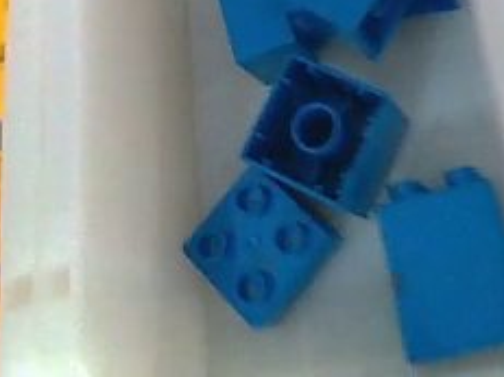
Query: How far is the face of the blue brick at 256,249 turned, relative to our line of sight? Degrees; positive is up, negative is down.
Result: 0
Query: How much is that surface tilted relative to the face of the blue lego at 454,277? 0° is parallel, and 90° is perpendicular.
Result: 5°
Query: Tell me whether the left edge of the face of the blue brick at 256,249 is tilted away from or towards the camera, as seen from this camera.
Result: away from the camera
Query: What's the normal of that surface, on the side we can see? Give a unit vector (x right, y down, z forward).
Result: [-0.26, -0.07, -0.96]
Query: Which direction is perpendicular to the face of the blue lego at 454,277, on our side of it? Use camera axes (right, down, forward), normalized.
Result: [-0.34, -0.12, -0.93]
